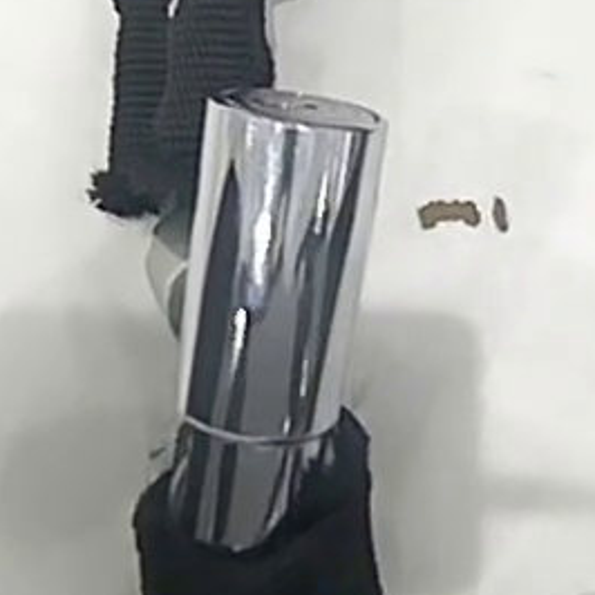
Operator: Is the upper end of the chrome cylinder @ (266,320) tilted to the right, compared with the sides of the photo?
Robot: yes
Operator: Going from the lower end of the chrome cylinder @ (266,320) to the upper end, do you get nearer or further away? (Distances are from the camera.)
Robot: nearer
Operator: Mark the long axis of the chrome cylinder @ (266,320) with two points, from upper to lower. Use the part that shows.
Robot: (302,93) and (229,551)
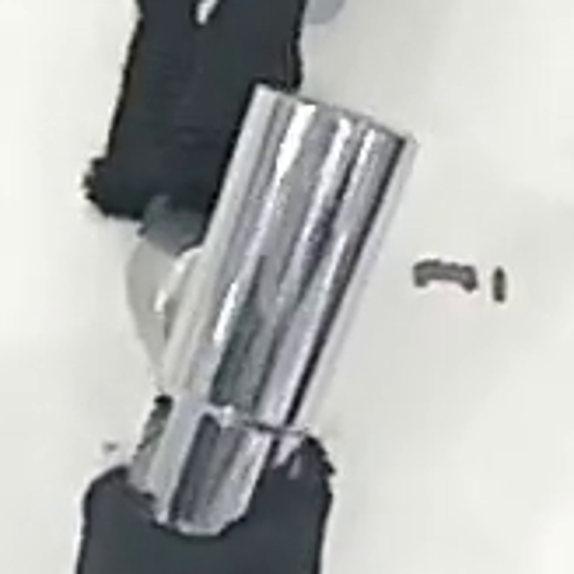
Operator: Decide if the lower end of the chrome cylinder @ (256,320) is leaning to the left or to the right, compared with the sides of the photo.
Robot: to the left
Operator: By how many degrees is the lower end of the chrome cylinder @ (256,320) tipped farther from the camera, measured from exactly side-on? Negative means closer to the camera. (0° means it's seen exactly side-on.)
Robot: 7
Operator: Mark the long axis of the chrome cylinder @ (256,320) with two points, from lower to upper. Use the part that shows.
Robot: (169,527) and (345,109)
